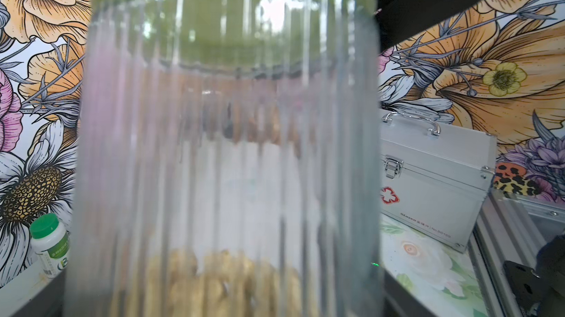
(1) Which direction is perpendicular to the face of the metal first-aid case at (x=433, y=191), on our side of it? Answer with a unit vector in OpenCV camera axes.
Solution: (-0.52, 0.42, -0.74)
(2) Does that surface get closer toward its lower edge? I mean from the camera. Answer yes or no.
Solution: no
